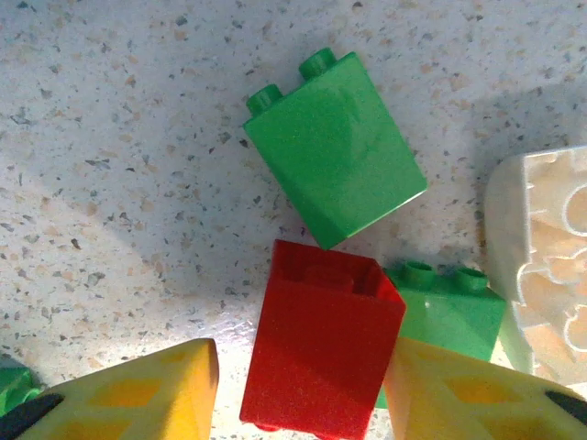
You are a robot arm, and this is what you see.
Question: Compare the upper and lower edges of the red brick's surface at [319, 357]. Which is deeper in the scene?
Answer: lower

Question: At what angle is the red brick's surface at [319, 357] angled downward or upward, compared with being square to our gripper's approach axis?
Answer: 15° up

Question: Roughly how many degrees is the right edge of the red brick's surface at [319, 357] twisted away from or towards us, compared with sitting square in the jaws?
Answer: 2° away

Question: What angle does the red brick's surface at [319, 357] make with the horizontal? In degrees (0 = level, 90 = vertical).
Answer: 2°

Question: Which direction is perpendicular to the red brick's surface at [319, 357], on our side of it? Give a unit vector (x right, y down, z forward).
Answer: [0.02, 0.18, -0.98]

